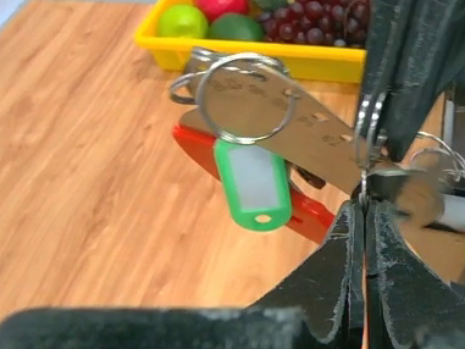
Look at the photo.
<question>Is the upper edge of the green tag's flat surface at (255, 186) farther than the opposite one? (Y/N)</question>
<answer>N</answer>
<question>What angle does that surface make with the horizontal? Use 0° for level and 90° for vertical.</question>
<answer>74°</answer>
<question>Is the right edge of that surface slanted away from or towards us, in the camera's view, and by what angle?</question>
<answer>Towards by 3°</answer>
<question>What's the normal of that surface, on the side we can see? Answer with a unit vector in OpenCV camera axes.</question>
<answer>(-0.07, 0.59, -0.81)</answer>
